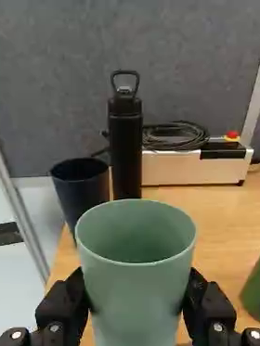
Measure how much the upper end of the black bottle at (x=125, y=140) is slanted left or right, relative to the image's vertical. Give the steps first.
Ends: upper (x=123, y=70); lower (x=127, y=198)
Result: 2 deg left.
